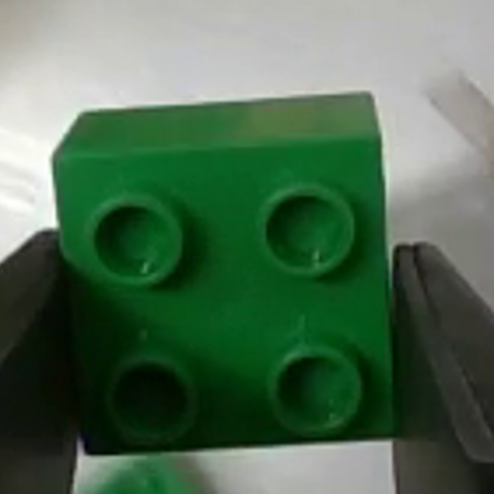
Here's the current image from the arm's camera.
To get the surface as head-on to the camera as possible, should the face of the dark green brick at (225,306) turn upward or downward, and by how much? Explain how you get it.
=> Normal (right, down, forward): [0.00, 0.31, -0.95]
Result: turn it 20° up
